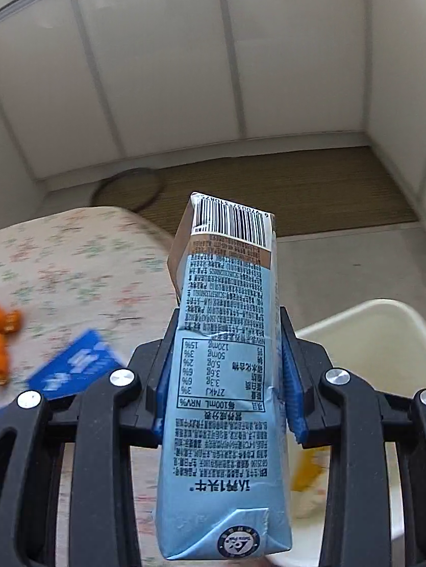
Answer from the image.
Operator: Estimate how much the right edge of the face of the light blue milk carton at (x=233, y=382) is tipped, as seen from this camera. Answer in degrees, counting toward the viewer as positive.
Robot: 0
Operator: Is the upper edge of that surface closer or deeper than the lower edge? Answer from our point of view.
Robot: Deeper.
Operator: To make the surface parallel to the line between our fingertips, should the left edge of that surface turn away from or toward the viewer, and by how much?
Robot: Turn it 1° toward the viewer.
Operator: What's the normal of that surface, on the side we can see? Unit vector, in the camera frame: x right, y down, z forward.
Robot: x=-0.06, y=-0.55, z=-0.83
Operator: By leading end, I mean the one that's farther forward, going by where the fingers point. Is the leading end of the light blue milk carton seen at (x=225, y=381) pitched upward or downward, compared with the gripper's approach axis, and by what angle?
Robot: 34° upward.
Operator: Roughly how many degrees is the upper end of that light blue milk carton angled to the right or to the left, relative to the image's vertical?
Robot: 1° to the right.
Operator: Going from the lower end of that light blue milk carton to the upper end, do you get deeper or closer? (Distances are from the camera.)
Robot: Deeper.
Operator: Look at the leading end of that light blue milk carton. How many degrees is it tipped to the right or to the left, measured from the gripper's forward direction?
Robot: 1° to the right.
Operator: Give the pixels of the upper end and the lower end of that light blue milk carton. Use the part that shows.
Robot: (x=230, y=193) and (x=221, y=562)
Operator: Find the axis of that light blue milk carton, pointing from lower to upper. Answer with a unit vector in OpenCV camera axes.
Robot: x=0.05, y=-0.84, z=0.55
